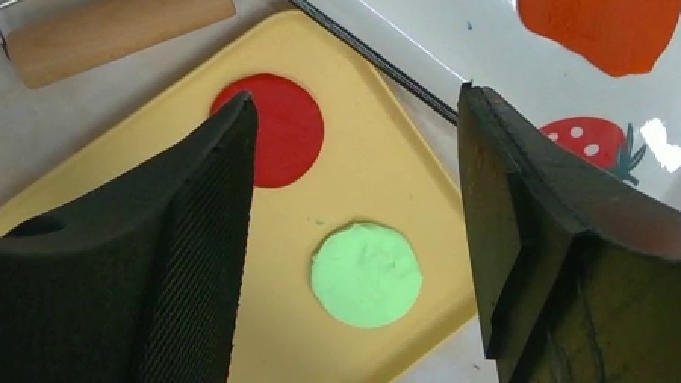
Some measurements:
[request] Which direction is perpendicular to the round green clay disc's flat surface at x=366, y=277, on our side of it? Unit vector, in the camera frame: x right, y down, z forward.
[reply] (0.17, 0.36, -0.92)
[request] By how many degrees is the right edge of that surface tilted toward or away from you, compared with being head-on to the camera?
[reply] 14° away from me
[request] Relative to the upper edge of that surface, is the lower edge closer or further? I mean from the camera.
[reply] Further
